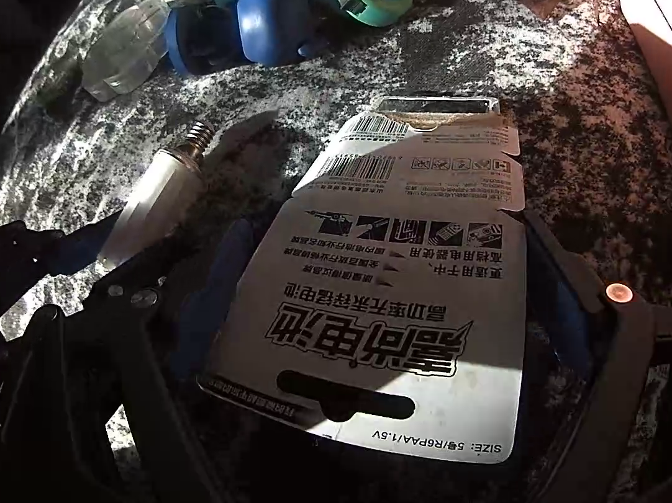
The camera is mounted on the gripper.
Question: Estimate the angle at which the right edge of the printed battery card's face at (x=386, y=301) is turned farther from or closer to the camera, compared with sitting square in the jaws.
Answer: Closer by 6 degrees.

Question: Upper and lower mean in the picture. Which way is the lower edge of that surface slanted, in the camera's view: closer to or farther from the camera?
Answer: Closer.

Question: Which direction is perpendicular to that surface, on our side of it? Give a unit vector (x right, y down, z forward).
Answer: [-0.17, -0.62, -0.76]

